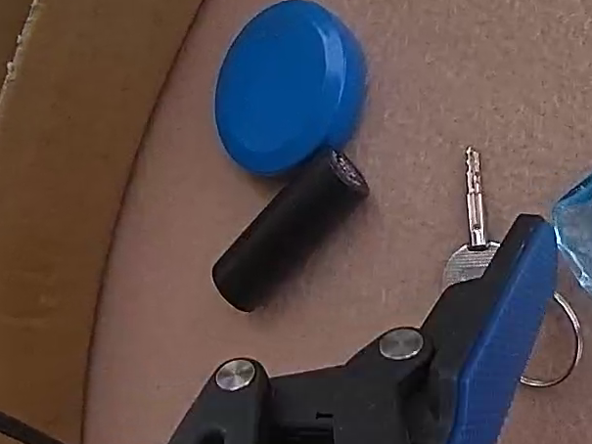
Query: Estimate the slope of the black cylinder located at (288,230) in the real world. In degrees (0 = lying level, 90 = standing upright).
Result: 2 deg
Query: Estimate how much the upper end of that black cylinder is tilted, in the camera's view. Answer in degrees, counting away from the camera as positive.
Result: -28
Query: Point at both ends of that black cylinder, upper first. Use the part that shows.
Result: (353,161) and (226,302)
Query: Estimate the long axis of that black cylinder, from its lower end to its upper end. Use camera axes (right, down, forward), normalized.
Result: (0.63, -0.64, -0.44)
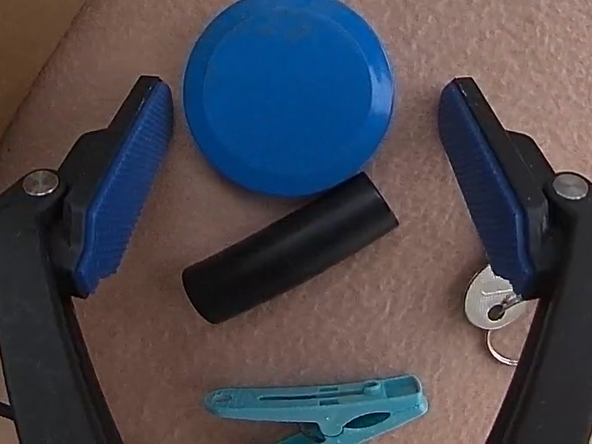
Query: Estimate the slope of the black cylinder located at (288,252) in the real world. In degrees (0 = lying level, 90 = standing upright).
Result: 1 deg
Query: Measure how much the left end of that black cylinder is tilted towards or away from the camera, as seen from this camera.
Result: Away by 13 deg
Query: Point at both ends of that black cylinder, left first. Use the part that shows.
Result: (192,306) and (379,192)
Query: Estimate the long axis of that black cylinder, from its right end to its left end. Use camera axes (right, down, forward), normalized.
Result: (-0.82, 0.55, 0.16)
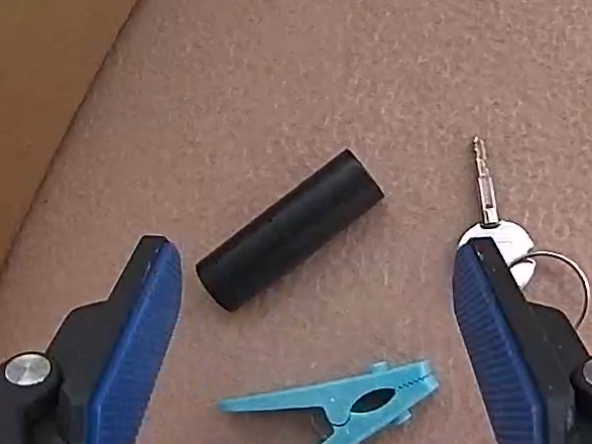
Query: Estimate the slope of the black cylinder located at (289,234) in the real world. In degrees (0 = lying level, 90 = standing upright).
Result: 1 deg
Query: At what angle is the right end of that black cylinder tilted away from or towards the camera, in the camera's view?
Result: Towards by 8 deg
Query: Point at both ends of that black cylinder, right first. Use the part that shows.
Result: (367,170) and (210,297)
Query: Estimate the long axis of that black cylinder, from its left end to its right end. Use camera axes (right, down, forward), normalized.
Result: (0.77, -0.63, -0.11)
